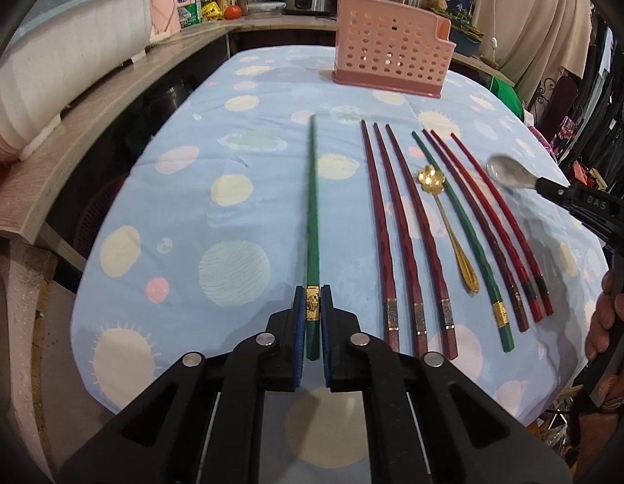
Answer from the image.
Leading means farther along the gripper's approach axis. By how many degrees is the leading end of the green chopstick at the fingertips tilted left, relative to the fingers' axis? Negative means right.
0
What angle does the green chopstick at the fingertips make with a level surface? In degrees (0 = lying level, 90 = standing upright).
5 deg.
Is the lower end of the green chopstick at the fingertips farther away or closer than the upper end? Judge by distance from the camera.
Closer.
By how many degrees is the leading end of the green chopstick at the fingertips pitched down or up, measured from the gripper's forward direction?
Up by 36 deg.
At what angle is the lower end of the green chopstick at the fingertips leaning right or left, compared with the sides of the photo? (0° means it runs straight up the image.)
0 deg.
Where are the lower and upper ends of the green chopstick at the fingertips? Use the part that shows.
(313, 360) and (312, 115)
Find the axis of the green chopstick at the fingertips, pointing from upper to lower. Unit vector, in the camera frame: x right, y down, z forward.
[0.00, 0.81, -0.58]
